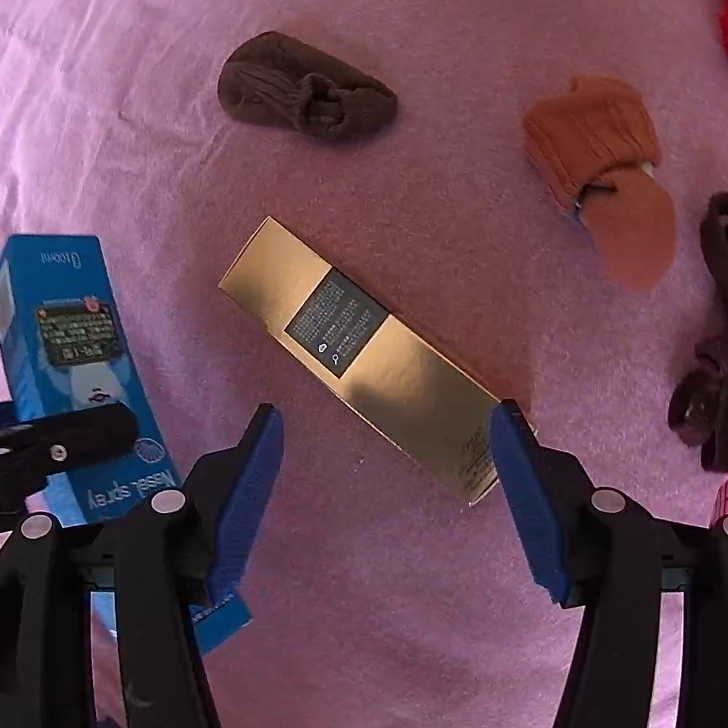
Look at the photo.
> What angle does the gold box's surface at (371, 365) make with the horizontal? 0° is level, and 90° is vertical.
2°
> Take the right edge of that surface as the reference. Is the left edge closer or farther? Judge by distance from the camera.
farther
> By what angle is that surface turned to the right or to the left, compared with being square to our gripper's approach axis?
14° left
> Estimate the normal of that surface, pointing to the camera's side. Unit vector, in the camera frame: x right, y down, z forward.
[-0.26, 0.04, -0.96]
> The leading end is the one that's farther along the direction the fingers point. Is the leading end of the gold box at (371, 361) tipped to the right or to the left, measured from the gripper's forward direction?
left
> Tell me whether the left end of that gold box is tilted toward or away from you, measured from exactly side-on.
away
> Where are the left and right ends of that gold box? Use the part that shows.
(245, 239) and (500, 479)
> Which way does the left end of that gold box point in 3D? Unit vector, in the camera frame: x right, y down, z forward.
[-0.71, -0.68, 0.17]
